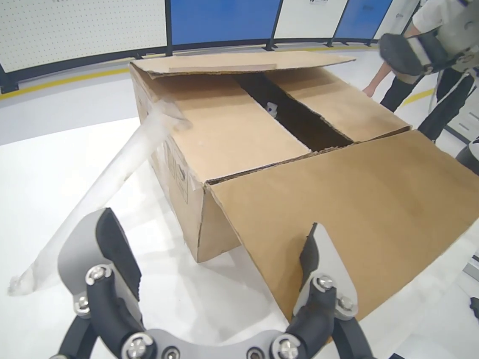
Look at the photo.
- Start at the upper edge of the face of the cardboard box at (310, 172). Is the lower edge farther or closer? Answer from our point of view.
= Closer
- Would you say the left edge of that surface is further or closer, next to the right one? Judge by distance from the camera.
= Closer
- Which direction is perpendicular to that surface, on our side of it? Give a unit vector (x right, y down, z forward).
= [0.20, -0.70, -0.69]
